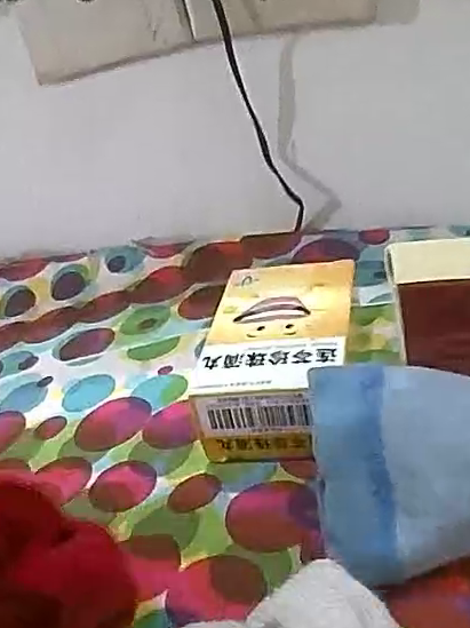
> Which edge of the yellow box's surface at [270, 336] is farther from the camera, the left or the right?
Left.
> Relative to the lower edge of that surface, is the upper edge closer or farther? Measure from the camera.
Farther.
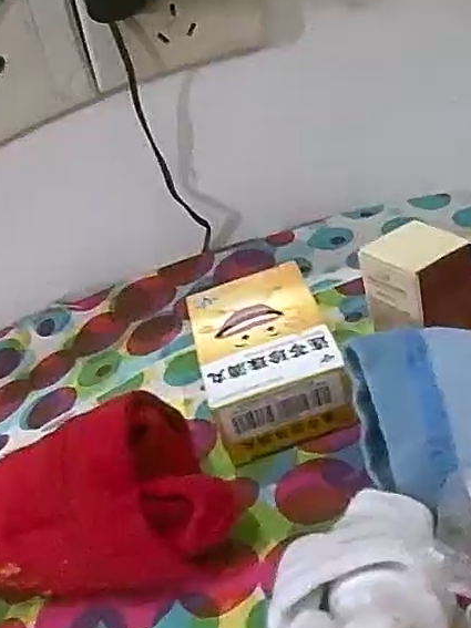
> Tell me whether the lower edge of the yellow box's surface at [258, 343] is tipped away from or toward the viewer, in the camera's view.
Toward.
